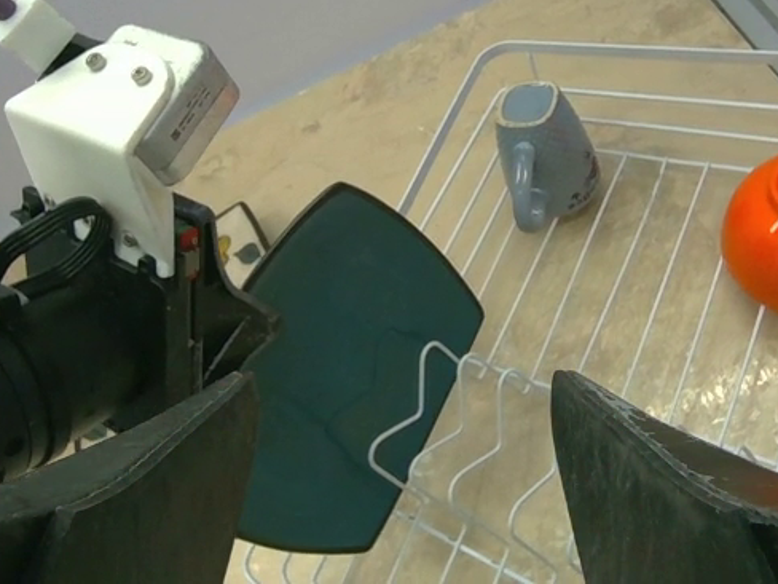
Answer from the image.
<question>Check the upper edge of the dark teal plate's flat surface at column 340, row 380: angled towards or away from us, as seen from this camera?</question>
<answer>towards</answer>
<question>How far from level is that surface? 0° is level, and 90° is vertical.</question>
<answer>71°</answer>
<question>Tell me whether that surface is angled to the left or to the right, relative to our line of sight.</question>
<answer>right</answer>
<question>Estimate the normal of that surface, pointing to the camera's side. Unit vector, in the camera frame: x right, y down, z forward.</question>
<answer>[0.59, 0.08, -0.80]</answer>
